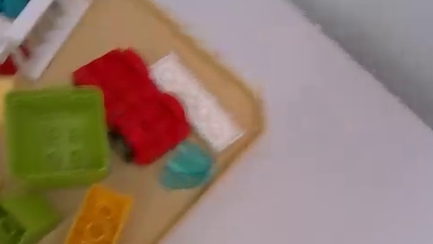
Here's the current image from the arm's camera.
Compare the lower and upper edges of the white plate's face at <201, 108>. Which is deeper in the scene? Upper.
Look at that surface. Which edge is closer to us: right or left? Left.
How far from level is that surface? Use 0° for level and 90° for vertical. 5 degrees.
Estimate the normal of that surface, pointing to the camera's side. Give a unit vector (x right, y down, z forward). x=0.32, y=-0.53, z=-0.78
